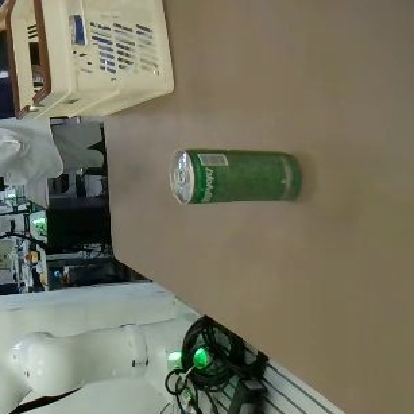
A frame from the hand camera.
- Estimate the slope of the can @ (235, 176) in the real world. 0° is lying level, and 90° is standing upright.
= 89°
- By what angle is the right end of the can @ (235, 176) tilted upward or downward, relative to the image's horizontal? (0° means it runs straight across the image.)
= Downward by 1°
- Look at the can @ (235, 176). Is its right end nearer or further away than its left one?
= Further away
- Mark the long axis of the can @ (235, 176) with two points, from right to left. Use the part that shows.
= (301, 178) and (170, 177)
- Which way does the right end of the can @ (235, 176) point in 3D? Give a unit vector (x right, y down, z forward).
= (0.89, -0.04, 0.45)
